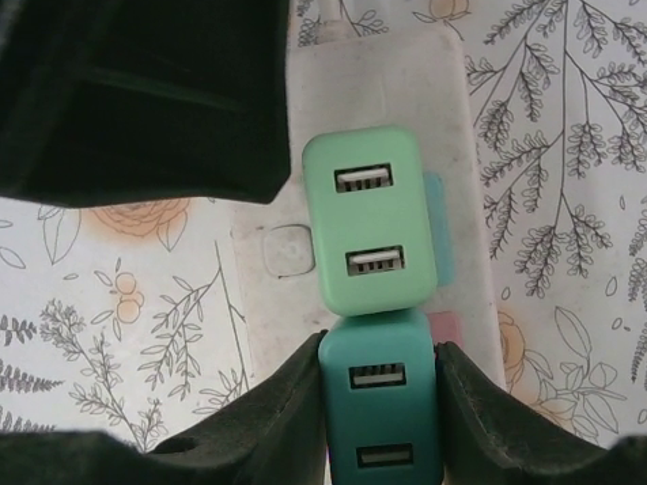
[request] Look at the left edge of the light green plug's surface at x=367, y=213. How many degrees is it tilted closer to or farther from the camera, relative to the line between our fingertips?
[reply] 2 deg closer.
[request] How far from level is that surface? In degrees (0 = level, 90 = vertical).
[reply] 6 deg.
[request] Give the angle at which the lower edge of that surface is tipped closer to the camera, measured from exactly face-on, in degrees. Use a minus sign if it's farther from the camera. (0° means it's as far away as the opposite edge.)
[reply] 6
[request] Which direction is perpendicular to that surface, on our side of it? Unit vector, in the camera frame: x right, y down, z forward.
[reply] [-0.10, -0.06, -0.99]
